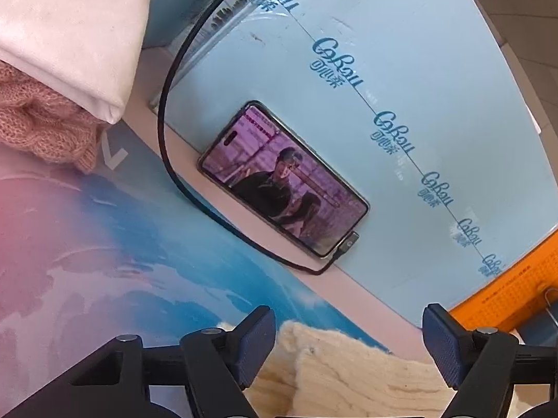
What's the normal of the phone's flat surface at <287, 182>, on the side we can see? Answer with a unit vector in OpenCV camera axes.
x=0.27, y=0.39, z=-0.88
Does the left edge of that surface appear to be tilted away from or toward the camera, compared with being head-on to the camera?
toward the camera
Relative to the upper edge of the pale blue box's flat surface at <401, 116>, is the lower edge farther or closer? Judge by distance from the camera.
farther
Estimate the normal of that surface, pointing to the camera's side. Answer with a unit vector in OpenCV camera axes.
x=0.12, y=0.53, z=-0.84
